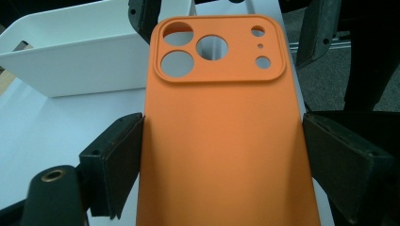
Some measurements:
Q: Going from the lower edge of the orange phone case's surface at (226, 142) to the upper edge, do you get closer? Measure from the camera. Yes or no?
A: No.
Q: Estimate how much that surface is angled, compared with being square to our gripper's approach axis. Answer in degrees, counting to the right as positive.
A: -1
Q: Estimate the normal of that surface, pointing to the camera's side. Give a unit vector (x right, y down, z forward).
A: [-0.01, -0.36, -0.93]
